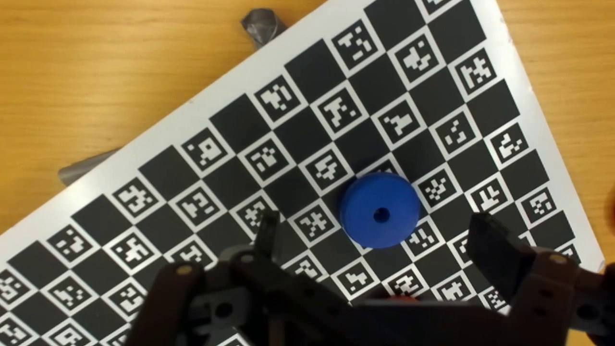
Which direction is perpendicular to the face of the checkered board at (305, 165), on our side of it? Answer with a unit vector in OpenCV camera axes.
[0.08, 0.31, -0.95]
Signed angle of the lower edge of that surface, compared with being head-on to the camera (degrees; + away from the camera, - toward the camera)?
17
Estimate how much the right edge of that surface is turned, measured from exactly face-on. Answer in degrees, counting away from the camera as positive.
5
